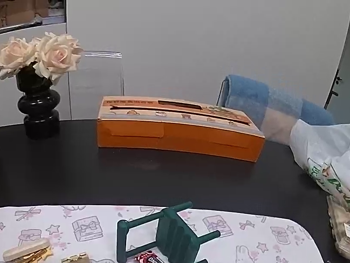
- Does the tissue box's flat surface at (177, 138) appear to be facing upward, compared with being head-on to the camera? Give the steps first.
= Normal (right, down, forward): (0.13, 0.43, -0.89)
Result: no
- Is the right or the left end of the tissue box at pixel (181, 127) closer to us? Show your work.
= Ends: right (264, 144); left (96, 120)
Axis, left to right (right, down, forward): (0.98, 0.11, 0.15)
Result: the left end
